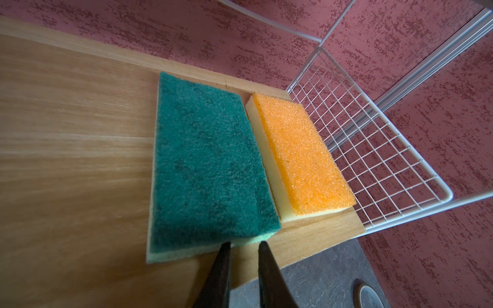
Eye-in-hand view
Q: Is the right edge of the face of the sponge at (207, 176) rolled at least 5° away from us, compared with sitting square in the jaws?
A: yes
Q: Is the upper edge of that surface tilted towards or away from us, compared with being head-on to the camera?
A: away from us
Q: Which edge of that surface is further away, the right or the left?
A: the right edge
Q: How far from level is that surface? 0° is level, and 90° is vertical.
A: 0°
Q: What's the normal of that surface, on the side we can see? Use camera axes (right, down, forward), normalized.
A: (0.44, -0.56, -0.70)
